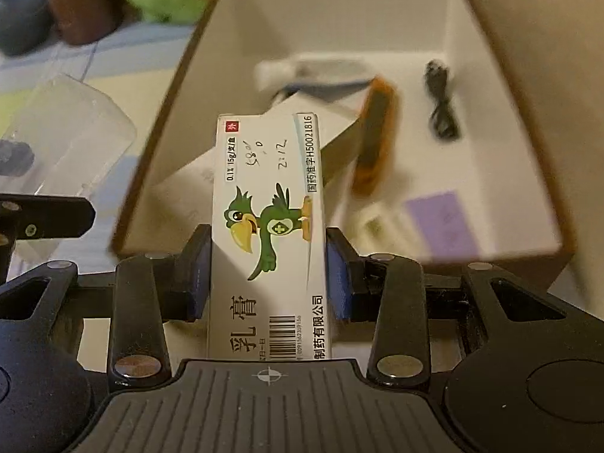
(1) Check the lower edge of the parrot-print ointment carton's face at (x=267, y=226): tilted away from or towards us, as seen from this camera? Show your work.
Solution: Normal (right, down, forward): [0.02, -0.35, -0.94]
Result: towards us
